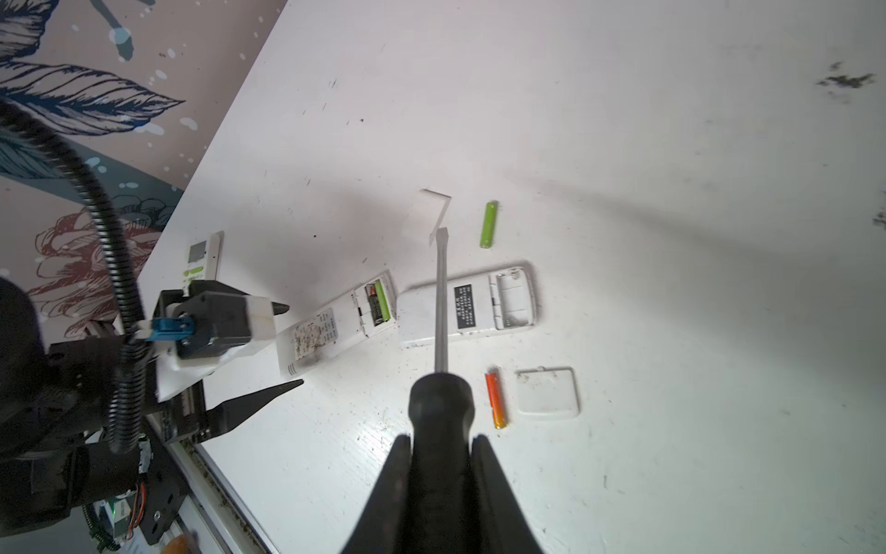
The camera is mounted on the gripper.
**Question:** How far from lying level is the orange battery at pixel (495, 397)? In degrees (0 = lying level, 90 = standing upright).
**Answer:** 1 degree

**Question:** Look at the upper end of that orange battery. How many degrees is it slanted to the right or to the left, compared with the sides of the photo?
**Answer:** 11 degrees left

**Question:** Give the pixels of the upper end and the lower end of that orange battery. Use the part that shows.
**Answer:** (490, 368) and (501, 428)

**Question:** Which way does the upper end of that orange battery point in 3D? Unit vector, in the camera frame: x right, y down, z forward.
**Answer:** x=-0.15, y=-0.93, z=0.35

